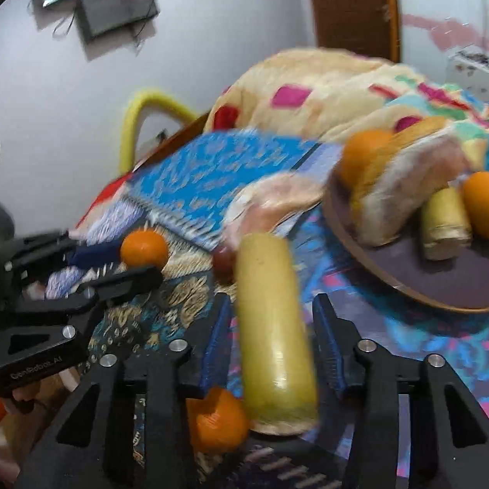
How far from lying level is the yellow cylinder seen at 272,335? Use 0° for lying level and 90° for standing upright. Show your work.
Ends: lower 282,435; upper 263,232
Axis, upper to lower (right, down, forward): (0.01, 0.72, -0.69)
Up: (-0.23, -0.65, -0.73)
Result: 2°

